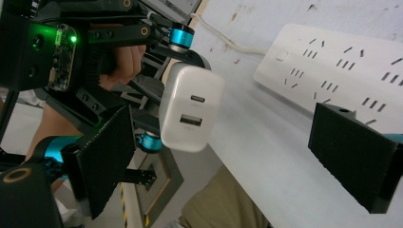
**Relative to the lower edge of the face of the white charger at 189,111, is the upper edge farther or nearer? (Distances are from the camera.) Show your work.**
Normal (right, down, forward): [0.10, 0.27, -0.96]
Result: Nearer

